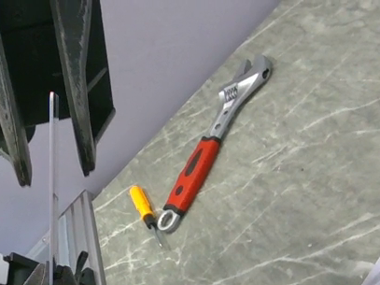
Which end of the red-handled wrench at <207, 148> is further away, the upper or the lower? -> upper
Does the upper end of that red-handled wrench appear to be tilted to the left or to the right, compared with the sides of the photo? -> right
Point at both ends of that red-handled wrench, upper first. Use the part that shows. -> <258, 53> and <162, 231>
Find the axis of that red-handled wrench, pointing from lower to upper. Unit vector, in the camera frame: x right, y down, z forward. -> [0.43, -0.84, 0.33]
